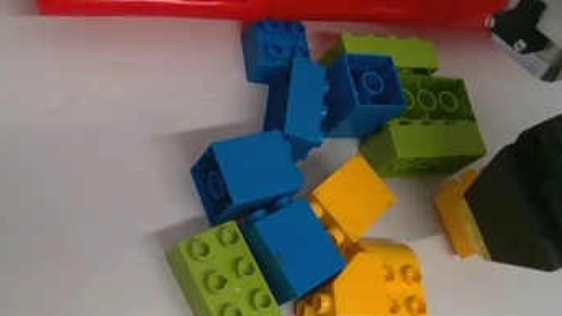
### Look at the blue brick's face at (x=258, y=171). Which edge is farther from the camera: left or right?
right

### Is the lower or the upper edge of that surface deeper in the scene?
upper

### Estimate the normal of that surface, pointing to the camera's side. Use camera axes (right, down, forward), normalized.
[0.42, -0.42, -0.81]

